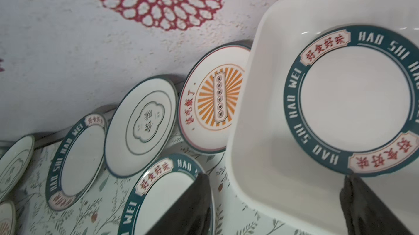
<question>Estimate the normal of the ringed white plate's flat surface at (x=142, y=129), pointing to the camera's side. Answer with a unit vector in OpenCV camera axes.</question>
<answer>(-0.62, -0.26, -0.74)</answer>
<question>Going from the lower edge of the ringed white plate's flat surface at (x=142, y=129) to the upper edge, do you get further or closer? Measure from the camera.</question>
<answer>further</answer>
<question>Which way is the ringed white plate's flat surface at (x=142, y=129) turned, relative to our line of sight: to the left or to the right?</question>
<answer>left</answer>
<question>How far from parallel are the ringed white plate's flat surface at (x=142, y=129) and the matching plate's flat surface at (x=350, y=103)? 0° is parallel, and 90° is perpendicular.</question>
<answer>3 deg</answer>
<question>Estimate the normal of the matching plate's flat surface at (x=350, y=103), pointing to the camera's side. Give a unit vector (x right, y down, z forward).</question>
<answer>(-0.64, -0.22, -0.73)</answer>
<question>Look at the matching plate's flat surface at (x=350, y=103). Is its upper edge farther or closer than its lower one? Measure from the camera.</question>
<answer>farther</answer>
